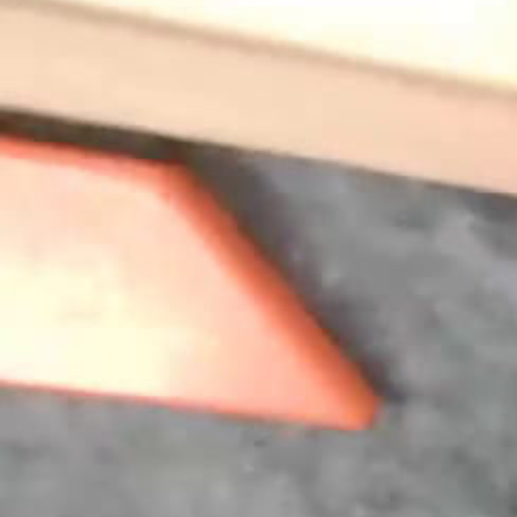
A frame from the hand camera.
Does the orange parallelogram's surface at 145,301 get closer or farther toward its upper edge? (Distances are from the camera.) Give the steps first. Normal (right, down, forward): x=-0.28, y=0.11, z=-0.95
Result: closer
